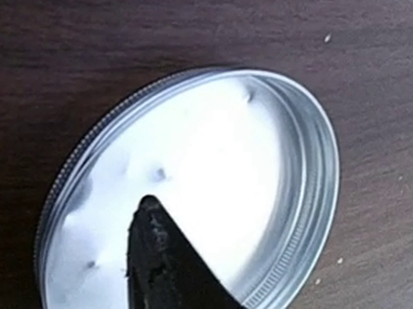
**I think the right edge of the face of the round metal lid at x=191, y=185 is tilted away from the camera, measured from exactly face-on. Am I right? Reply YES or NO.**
YES

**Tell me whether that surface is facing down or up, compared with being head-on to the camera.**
Down.

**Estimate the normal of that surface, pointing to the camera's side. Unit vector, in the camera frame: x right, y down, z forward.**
x=0.59, y=0.34, z=-0.73

